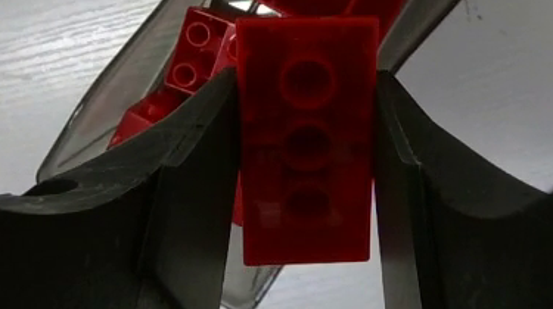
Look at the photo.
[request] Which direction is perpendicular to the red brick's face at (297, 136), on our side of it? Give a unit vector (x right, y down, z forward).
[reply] [-0.05, 0.43, -0.90]
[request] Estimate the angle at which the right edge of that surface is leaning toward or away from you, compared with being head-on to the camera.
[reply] Toward by 1 deg
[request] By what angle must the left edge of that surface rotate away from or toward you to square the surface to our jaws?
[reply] Turn it away from me by 3 deg
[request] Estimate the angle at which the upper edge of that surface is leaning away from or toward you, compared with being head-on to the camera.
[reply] Toward by 24 deg
